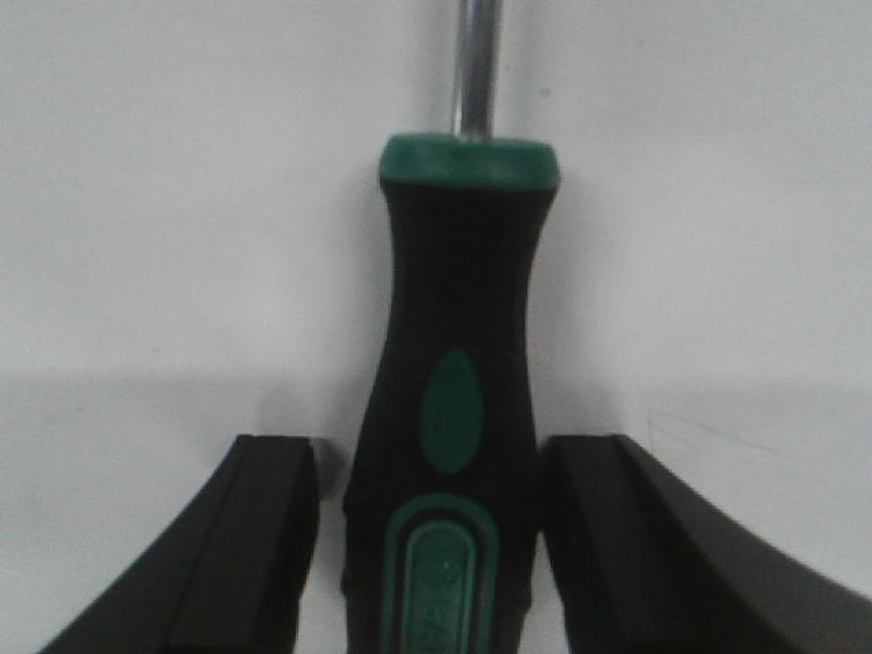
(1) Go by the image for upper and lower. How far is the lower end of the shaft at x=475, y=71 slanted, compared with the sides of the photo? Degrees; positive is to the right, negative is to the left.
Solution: -3
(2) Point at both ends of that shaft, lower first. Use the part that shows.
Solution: x=471, y=138 and x=478, y=0
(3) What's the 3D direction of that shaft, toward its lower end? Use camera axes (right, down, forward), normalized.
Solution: (-0.04, 0.95, 0.32)
